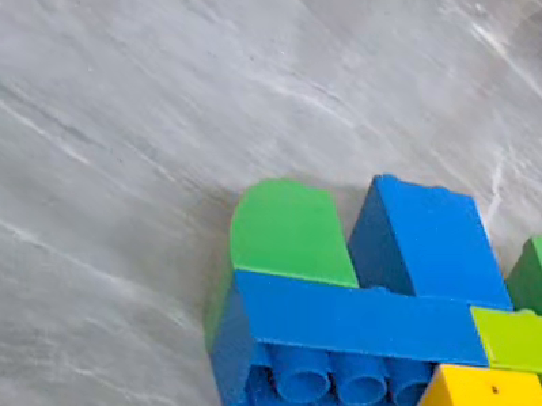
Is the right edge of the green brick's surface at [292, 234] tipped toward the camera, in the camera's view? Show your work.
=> Normal (right, down, forward): x=0.28, y=-0.70, z=-0.66
Result: no
